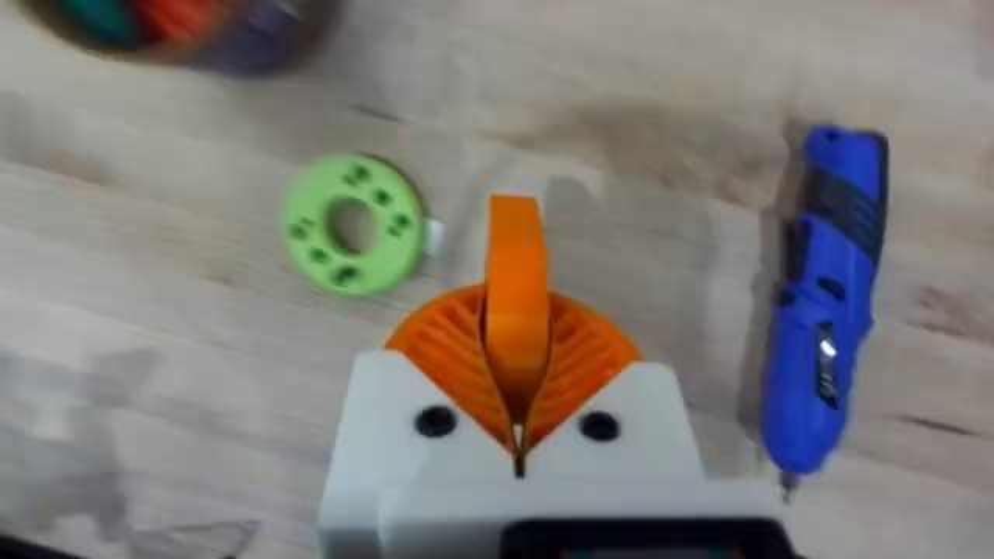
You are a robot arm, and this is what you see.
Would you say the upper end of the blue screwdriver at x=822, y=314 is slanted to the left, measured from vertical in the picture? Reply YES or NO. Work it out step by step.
Ends: upper x=858, y=125; lower x=787, y=501
Result: NO
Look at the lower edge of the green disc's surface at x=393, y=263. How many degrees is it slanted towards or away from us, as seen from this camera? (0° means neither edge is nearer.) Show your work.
Normal (right, down, forward): [-0.09, 0.20, -0.98]
Result: Away from us by 10°
